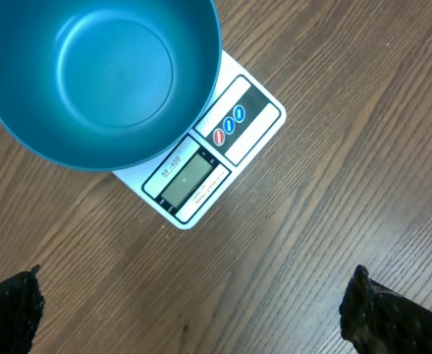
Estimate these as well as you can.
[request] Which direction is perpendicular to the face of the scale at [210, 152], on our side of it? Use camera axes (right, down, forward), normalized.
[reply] (0.14, 0.09, -0.99)
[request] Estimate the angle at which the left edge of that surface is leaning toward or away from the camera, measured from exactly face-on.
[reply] toward the camera by 7 degrees
